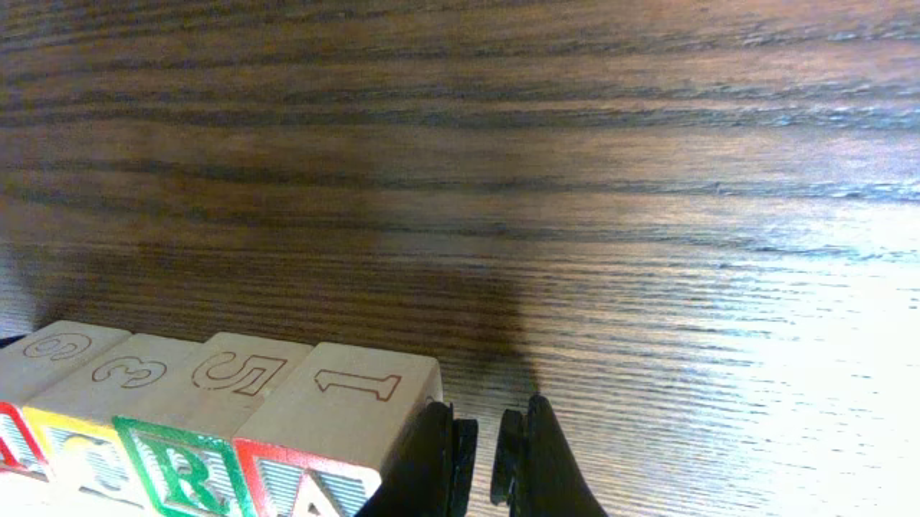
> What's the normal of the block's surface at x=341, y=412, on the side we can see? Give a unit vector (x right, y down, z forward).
x=-0.07, y=-0.88, z=-0.48
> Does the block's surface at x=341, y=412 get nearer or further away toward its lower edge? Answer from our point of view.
Nearer
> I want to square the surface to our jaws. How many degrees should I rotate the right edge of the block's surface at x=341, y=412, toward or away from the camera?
Turn it away from the camera by 4°
